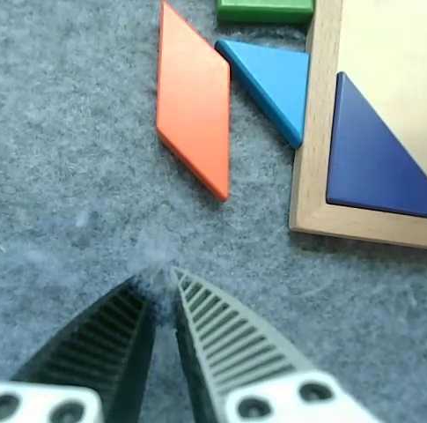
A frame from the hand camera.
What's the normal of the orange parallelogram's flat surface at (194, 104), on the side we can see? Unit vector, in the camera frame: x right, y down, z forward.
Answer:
x=0.09, y=-0.15, z=-0.98
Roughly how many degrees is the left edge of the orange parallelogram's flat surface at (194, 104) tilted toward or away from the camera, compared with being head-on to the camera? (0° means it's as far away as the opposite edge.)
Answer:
Toward the camera by 3°
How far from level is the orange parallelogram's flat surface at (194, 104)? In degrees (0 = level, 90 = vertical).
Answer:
1°
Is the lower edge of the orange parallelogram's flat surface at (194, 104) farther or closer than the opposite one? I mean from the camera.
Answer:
Closer
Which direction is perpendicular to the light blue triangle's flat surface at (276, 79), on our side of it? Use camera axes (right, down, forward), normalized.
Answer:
x=0.11, y=-0.16, z=-0.98
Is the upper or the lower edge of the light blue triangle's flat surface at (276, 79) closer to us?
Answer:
The lower edge
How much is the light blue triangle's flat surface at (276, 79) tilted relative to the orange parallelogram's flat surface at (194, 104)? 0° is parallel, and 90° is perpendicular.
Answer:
1°
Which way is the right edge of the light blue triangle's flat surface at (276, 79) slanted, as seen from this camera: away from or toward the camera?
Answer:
Away from the camera
